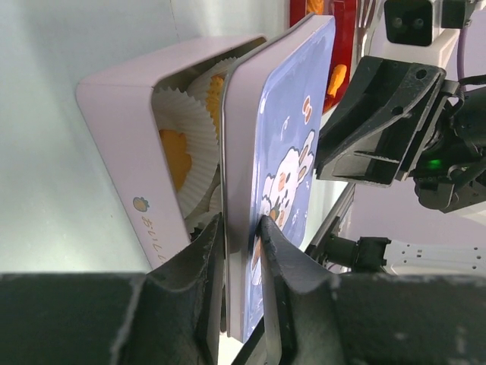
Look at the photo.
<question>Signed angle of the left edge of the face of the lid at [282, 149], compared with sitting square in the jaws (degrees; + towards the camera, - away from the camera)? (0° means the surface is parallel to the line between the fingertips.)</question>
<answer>62</answer>
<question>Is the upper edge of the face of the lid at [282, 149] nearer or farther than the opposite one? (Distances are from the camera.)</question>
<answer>nearer</answer>
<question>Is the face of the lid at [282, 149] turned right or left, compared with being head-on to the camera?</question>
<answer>right</answer>
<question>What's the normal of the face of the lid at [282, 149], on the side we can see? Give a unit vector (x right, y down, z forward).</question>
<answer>[0.88, 0.26, -0.39]</answer>
